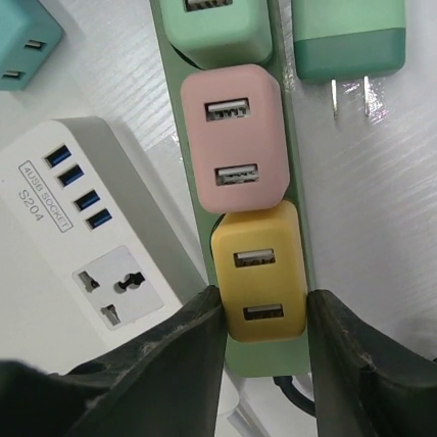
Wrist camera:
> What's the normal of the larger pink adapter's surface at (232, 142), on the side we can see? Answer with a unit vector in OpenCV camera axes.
(-0.20, 0.24, -0.95)
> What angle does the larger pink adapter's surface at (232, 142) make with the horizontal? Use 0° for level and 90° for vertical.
3 degrees.
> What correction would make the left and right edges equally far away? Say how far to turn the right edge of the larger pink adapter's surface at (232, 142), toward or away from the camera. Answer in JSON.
{"turn": "away", "degrees": 10}
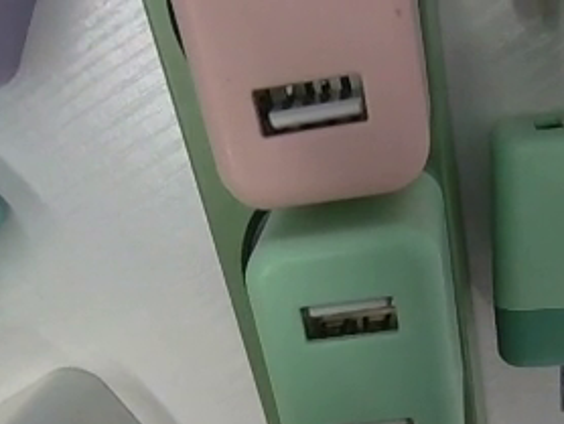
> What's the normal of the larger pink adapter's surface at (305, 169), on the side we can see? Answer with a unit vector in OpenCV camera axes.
(-0.15, 0.30, -0.94)
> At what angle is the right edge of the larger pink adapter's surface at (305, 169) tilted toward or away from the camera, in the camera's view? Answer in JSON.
{"direction": "toward", "degrees": 7}
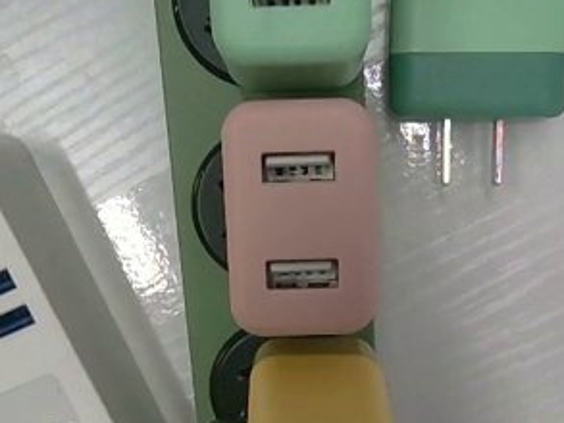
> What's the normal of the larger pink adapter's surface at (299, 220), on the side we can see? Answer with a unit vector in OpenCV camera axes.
(-0.03, 0.07, -1.00)
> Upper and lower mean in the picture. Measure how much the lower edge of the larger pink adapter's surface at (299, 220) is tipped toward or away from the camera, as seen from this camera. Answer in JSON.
{"direction": "away", "degrees": 5}
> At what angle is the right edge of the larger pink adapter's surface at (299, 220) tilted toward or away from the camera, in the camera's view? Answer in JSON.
{"direction": "toward", "degrees": 1}
